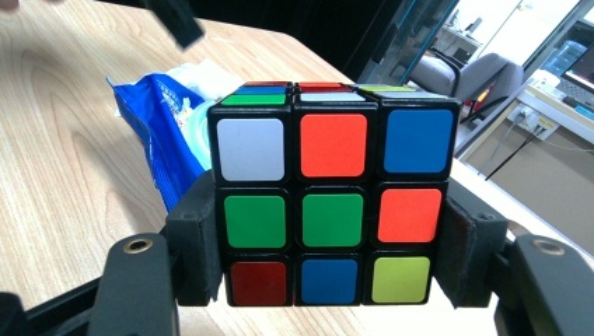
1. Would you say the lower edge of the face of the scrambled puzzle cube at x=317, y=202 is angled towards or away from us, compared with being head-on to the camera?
away
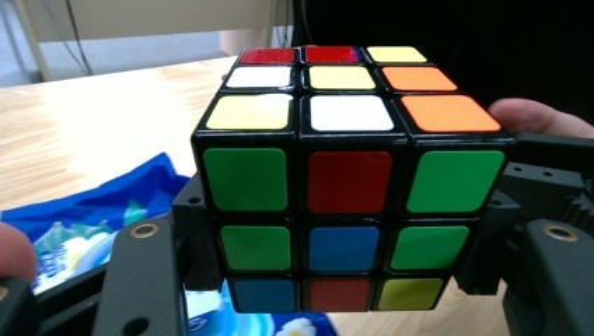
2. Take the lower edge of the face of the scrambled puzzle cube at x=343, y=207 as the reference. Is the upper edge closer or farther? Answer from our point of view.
closer
